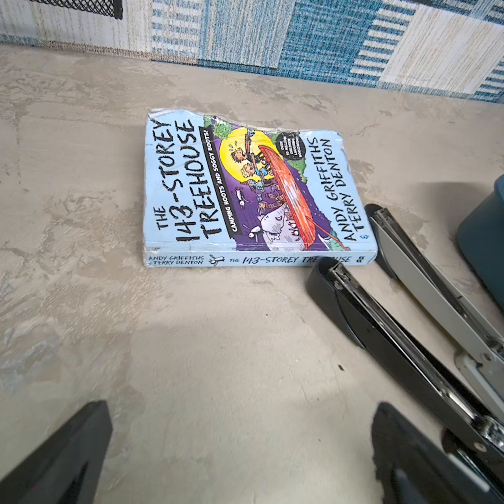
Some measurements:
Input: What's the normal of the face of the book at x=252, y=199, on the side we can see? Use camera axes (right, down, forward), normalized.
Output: x=0.28, y=-0.45, z=-0.85
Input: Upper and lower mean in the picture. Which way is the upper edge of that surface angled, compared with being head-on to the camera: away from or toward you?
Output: Away
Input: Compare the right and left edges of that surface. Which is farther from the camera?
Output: Right
